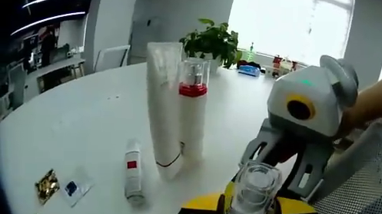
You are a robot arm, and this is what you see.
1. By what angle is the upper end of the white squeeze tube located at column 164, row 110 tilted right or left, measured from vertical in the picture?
3° left
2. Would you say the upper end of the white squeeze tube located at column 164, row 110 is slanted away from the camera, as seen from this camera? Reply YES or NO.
NO
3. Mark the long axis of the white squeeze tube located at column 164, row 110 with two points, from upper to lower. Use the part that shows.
column 165, row 42 and column 173, row 178
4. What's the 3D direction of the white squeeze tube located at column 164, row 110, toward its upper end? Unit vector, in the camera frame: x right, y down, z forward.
x=0.01, y=-0.92, z=-0.38
